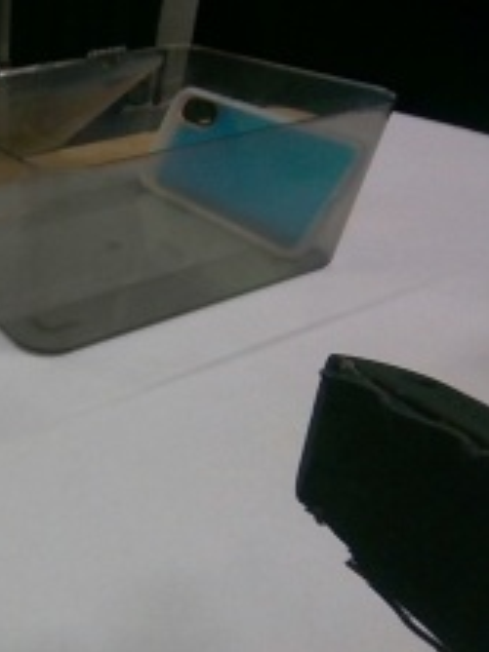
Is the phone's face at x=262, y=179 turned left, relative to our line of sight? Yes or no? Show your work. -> Normal (right, down, forward): [0.71, 0.51, -0.49]
Result: no
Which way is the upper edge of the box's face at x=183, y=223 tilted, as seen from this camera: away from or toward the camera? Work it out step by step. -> Normal (right, down, forward): [0.70, 0.51, -0.50]
Result: toward the camera
